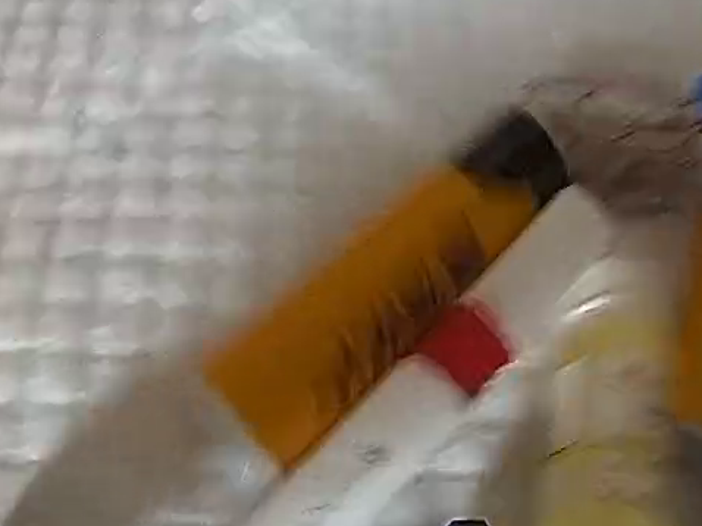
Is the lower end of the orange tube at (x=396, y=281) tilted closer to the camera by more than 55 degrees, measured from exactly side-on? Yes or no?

no

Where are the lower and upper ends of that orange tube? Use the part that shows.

(x=243, y=433) and (x=546, y=127)

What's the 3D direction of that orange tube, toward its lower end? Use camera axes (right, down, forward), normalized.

(-0.63, 0.59, -0.51)

